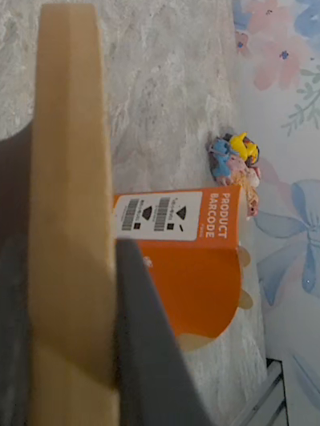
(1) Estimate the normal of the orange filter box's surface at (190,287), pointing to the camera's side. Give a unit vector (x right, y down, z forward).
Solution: x=-0.26, y=0.66, z=-0.70
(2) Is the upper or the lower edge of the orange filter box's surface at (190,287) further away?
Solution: lower
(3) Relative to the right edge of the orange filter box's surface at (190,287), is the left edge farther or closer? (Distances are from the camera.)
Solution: farther
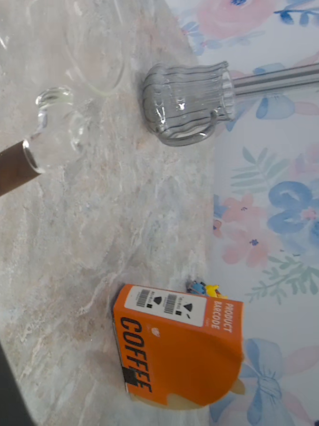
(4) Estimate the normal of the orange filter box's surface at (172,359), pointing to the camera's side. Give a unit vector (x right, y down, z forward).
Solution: x=-0.24, y=0.38, z=-0.89
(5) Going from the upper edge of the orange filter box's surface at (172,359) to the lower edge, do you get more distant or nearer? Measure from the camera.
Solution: more distant
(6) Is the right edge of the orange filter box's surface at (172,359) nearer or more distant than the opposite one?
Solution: nearer
